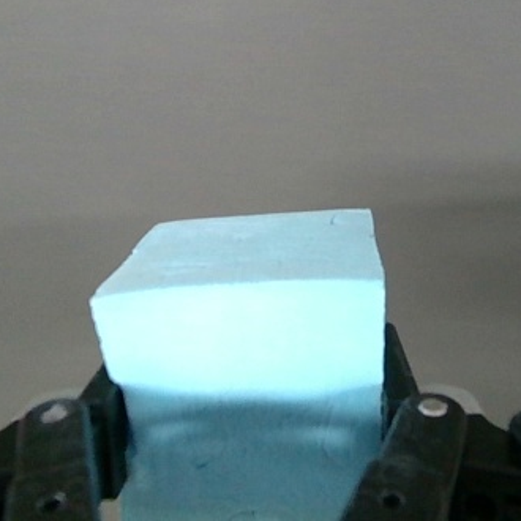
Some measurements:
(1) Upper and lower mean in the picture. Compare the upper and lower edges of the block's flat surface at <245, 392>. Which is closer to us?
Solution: The upper edge
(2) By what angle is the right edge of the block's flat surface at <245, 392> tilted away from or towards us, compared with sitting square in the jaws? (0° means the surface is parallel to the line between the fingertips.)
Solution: Towards us by 4°
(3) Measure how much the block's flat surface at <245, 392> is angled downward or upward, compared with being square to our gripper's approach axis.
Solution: Downward by 4°
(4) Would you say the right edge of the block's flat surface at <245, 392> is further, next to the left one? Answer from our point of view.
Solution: No
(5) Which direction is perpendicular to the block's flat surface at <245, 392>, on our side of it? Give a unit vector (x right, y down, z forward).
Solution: [-0.13, 0.33, -0.94]
